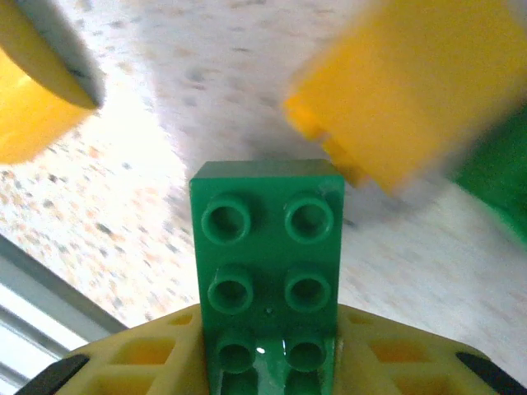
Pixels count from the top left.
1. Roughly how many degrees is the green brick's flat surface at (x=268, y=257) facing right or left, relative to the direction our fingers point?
0 deg
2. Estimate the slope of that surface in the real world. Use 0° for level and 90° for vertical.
9 deg
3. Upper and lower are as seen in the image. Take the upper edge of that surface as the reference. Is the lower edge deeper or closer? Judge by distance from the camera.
deeper
